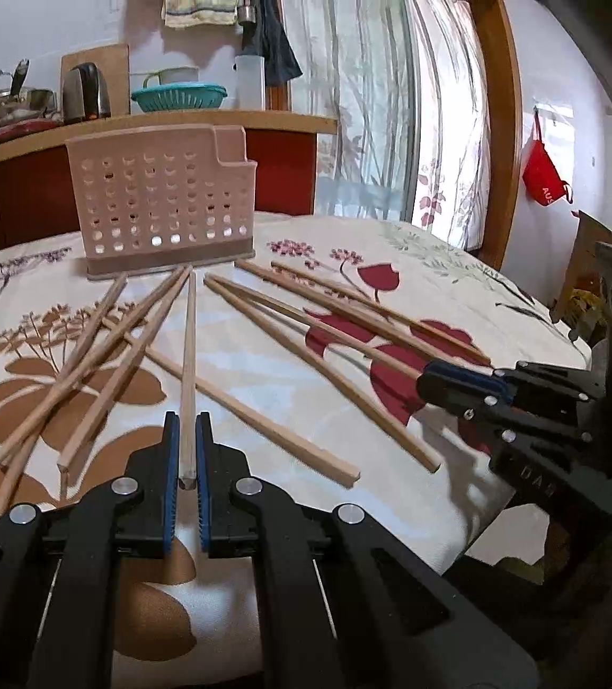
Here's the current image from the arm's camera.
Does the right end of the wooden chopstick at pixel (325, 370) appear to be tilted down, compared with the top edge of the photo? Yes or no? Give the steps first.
Ends: right (437, 468); left (204, 278)
Result: Yes.
